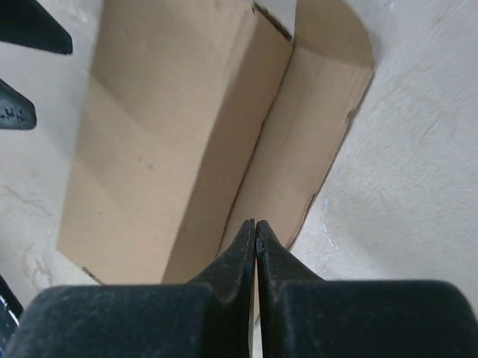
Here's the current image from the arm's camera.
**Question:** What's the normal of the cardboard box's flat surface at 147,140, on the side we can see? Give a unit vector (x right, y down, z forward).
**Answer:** [-0.46, 0.09, -0.88]

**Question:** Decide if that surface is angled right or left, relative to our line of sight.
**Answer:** left

